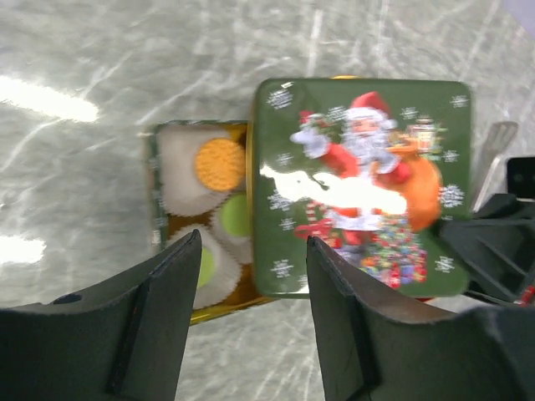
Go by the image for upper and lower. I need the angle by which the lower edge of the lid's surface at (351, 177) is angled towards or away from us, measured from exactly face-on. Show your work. Normal (right, down, forward): (0.05, 0.07, -1.00)
Result: 0 degrees
